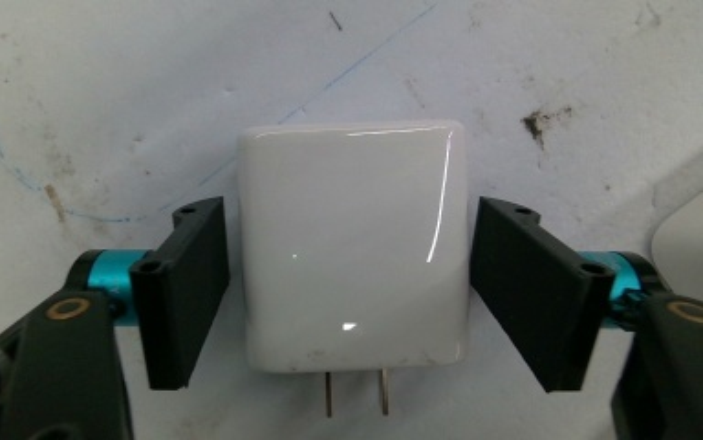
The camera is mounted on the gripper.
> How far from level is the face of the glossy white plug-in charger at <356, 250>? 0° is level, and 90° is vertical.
2°
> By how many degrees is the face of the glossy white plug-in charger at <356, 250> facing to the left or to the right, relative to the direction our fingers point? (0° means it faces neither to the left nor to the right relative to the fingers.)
to the left by 1°
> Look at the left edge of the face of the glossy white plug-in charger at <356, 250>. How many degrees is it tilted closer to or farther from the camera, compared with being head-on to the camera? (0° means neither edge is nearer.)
closer to the camera by 5°
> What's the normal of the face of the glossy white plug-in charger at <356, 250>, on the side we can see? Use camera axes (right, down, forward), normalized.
[0.07, 0.01, -1.00]
